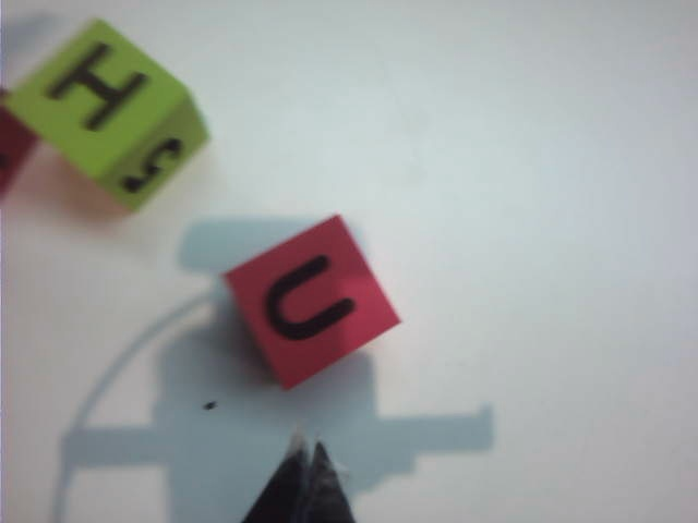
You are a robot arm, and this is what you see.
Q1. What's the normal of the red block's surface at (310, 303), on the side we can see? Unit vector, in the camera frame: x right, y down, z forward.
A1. (0.10, -0.18, -0.98)

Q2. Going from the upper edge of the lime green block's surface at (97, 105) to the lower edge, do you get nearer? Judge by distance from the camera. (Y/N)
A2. Y

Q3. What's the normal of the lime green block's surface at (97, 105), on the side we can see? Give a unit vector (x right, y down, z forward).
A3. (0.10, -0.22, -0.97)

